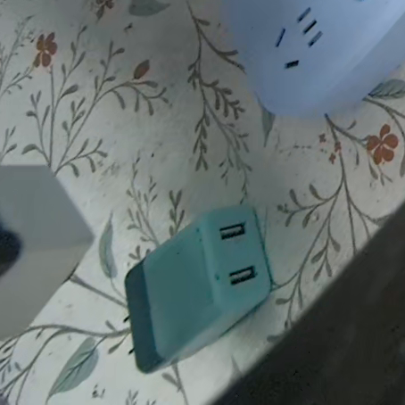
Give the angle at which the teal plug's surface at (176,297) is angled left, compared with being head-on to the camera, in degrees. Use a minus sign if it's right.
50
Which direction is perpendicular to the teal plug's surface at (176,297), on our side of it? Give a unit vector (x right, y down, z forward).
(-0.76, 0.05, -0.65)
